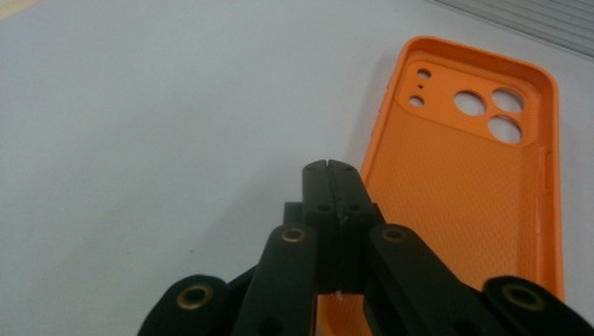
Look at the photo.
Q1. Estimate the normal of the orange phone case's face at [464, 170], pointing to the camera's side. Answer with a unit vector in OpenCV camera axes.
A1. x=0.04, y=-0.48, z=-0.88

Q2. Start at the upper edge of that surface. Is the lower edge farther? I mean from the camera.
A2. No.

